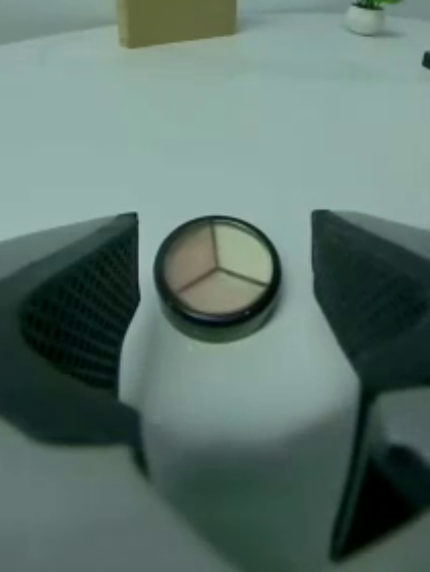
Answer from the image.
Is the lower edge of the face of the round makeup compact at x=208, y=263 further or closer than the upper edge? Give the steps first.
Normal (right, down, forward): (0.05, -0.20, -0.98)
Result: Closer
